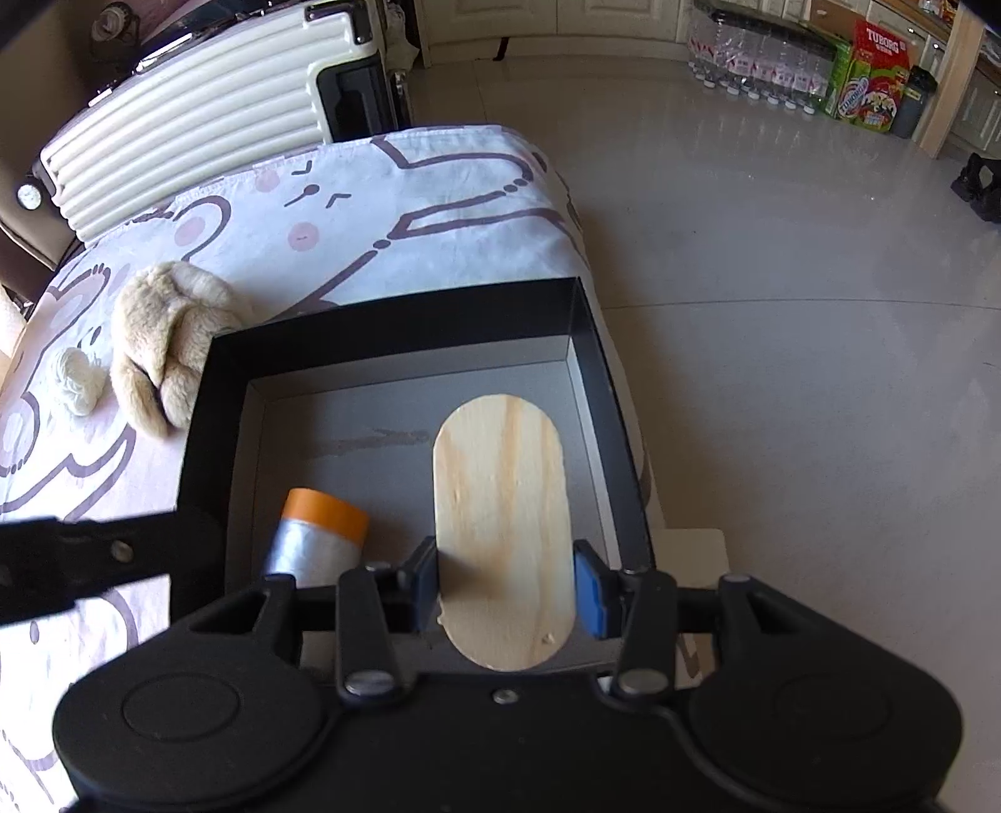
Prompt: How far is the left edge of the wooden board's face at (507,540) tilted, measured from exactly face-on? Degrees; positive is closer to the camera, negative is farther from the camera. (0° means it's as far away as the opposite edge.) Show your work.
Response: Normal (right, down, forward): (-0.04, -0.33, -0.94)
Result: -2

